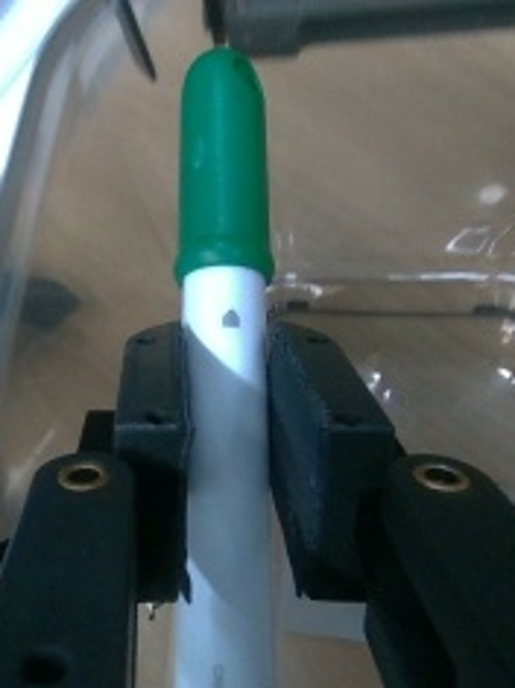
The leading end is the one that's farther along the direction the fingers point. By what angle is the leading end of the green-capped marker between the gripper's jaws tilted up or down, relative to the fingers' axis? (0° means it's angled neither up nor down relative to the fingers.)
56 deg up
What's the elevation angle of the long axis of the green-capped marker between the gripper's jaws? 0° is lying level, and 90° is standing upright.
3 deg
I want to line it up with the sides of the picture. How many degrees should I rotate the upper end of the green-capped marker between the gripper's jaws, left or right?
turn it 1 deg right
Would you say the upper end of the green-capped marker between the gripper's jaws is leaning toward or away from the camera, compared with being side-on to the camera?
away
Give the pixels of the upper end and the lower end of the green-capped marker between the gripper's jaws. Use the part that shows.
<223, 48> and <226, 280>
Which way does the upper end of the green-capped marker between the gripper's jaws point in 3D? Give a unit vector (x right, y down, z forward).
(-0.02, -0.96, 0.28)
